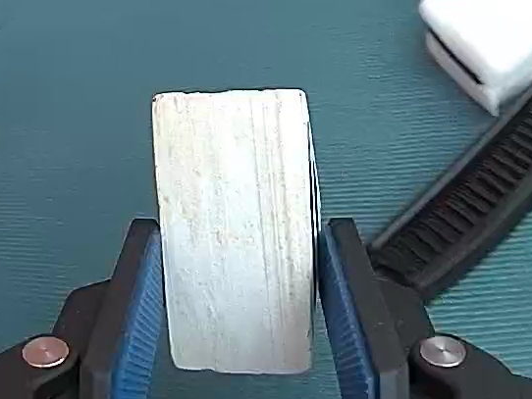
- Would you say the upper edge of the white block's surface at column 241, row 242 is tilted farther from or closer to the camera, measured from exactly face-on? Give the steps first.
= Normal (right, down, forward): [-0.09, 0.20, -0.98]
Result: Closer.
